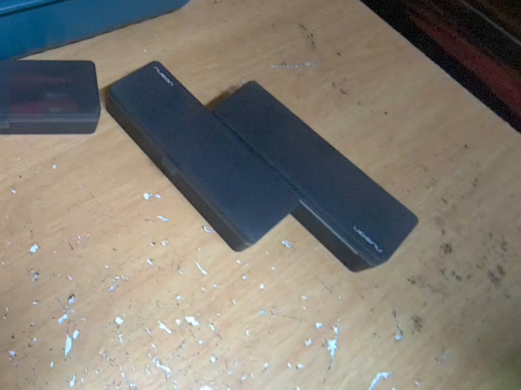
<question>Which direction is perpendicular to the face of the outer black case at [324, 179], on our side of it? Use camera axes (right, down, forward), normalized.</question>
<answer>[0.51, -0.48, -0.71]</answer>
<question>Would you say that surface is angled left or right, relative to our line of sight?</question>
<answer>right</answer>
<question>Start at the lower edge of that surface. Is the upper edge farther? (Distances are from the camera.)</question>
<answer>yes</answer>
